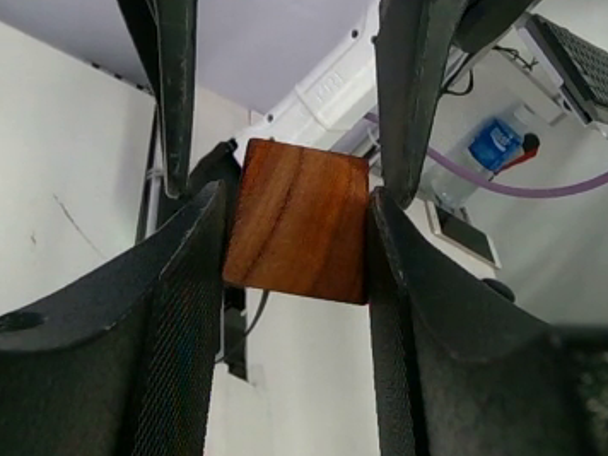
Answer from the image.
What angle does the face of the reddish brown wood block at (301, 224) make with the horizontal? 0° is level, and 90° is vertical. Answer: 31°
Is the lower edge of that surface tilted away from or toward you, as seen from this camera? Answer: toward
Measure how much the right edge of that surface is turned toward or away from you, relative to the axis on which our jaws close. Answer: away by 9°
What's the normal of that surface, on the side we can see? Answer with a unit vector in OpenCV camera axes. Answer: x=0.14, y=-0.54, z=-0.83
